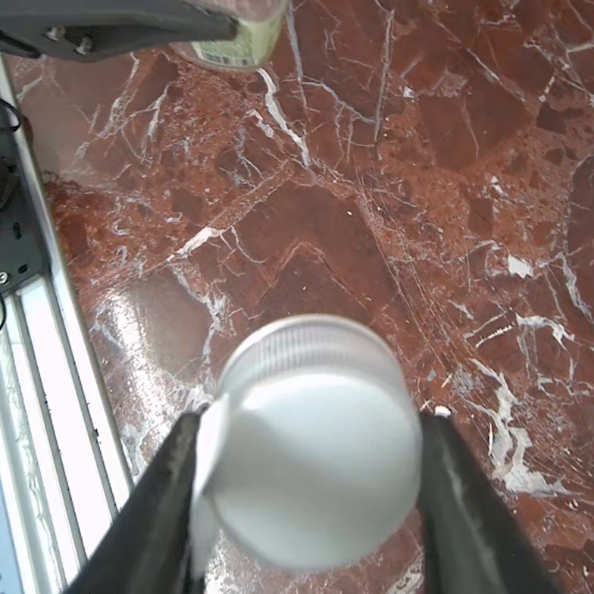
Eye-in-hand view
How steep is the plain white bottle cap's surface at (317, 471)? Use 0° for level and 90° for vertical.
33°
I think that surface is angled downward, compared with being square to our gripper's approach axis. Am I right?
No
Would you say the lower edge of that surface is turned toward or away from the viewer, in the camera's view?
Away
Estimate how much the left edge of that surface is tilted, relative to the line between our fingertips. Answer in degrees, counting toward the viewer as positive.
3
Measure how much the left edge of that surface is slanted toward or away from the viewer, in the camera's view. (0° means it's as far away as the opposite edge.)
Toward by 5°
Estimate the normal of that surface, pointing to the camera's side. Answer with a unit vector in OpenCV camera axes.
x=0.03, y=0.38, z=-0.92
